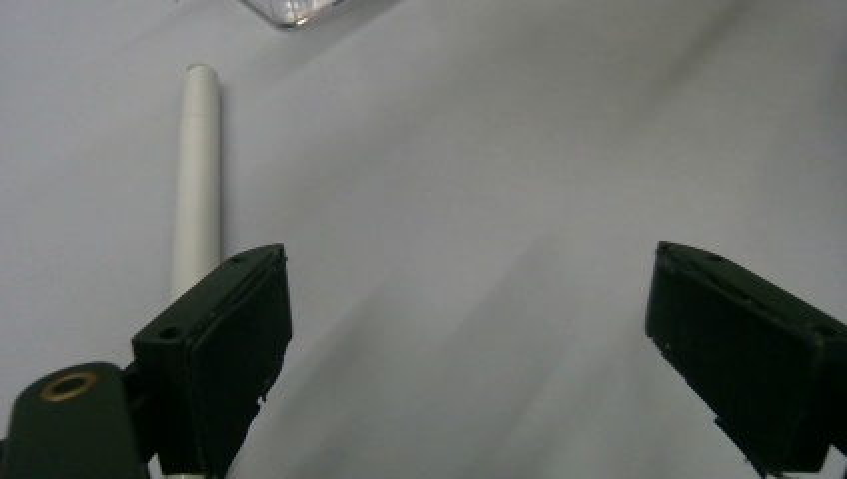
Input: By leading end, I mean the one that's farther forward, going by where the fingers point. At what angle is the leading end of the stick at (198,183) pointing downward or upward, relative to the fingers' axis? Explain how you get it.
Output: Ends: upper (204,64); lower (193,298)
Axis, lower to upper (right, down, forward): x=-0.19, y=-0.88, z=0.43
Fingers: x=0.00, y=-0.32, z=0.95
Result: 46 deg upward.
